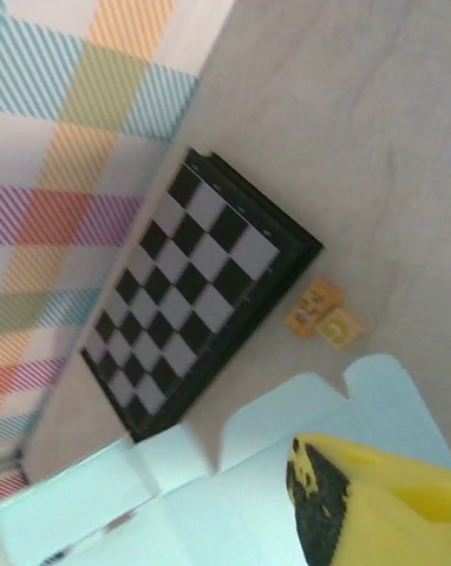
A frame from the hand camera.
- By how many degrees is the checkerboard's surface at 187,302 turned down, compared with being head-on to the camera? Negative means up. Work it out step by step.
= Normal (right, down, forward): (-0.61, 0.05, -0.79)
Result: 6
